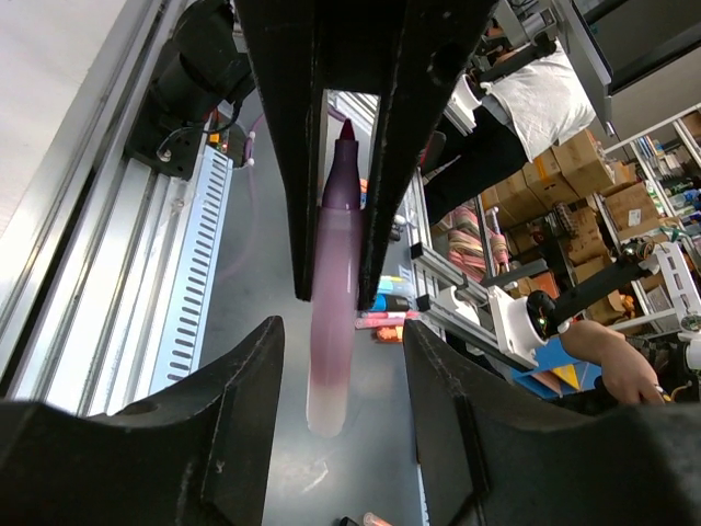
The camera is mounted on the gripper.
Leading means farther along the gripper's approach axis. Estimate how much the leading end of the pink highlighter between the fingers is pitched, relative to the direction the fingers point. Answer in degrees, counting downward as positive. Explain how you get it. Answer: Ends: upper <348, 119>; lower <323, 436>
Axis, lower to upper (right, down, forward): [0.09, -0.97, -0.23]
Fingers: [0.01, -0.76, 0.66]
Result: -55
